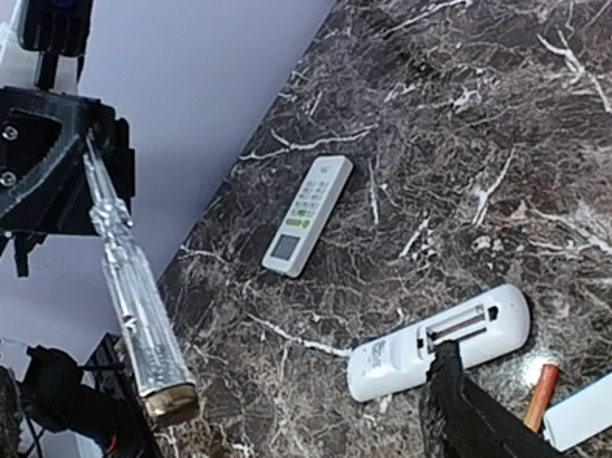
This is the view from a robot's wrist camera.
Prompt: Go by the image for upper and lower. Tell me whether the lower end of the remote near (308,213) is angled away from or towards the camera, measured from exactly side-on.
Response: towards the camera

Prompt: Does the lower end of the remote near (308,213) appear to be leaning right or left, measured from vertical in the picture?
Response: left

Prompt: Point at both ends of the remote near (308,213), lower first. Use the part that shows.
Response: (276,273) and (338,153)

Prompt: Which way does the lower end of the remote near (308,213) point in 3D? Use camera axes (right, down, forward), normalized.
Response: [-0.45, 0.87, -0.20]

